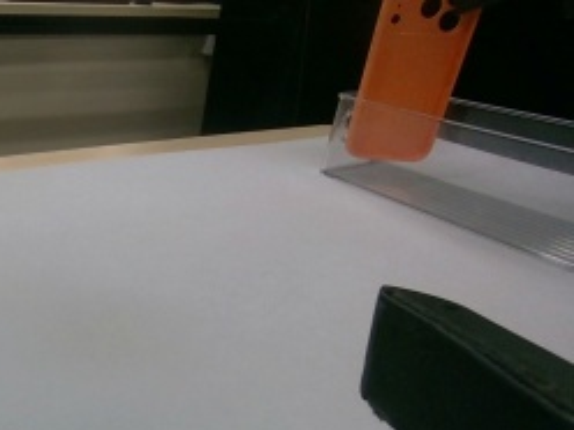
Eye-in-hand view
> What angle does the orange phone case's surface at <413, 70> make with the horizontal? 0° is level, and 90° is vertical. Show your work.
Normal (right, down, forward): x=-0.03, y=0.25, z=-0.97
Up: x=0.21, y=-0.91, z=-0.37
Result: 83 degrees
